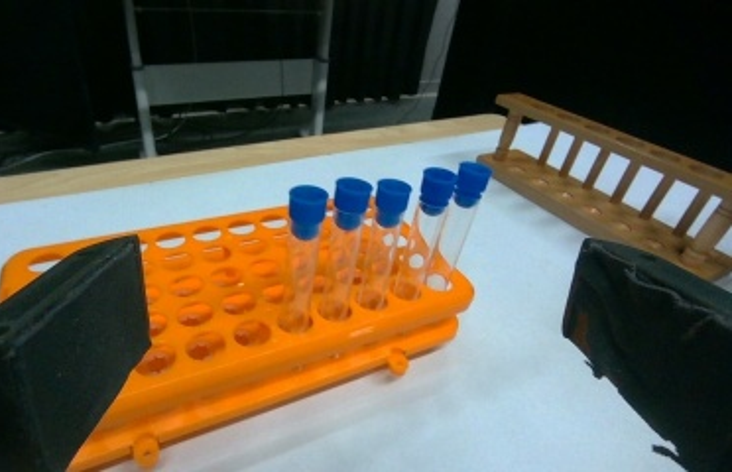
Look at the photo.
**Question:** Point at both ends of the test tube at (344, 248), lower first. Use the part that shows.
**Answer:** (333, 320) and (354, 178)

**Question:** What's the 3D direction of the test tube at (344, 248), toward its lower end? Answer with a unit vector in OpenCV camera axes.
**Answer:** [-0.14, 0.81, 0.57]

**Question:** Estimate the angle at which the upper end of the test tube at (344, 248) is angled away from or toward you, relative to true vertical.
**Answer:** 0°

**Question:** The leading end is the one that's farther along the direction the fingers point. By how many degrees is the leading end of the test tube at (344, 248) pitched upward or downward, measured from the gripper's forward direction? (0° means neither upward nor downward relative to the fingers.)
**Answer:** downward by 72°

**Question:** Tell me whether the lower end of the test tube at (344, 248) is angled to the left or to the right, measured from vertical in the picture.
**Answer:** to the left

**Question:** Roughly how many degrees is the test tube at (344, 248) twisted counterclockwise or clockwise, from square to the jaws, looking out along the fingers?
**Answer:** clockwise by 4°

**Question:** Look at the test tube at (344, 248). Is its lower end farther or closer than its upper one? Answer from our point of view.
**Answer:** farther

